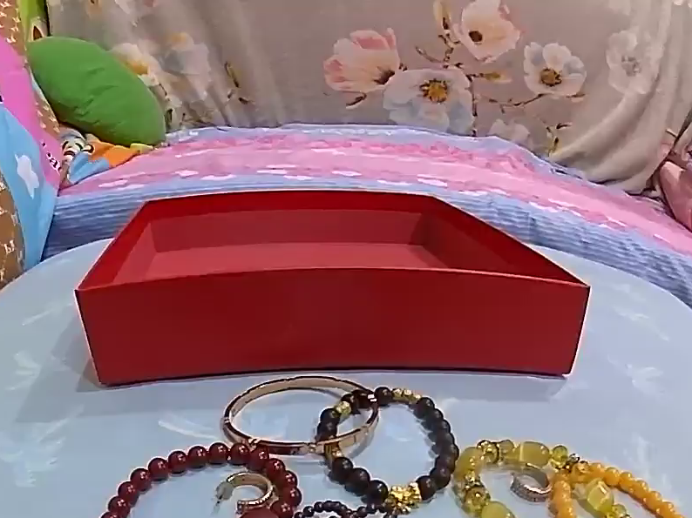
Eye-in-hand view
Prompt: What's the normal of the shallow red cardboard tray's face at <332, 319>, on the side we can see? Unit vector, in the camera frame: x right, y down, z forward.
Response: [0.19, 0.31, -0.93]

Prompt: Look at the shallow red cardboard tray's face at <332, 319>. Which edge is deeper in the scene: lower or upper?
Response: The lower edge.

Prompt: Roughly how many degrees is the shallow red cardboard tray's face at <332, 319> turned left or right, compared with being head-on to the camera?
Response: 10 deg right.

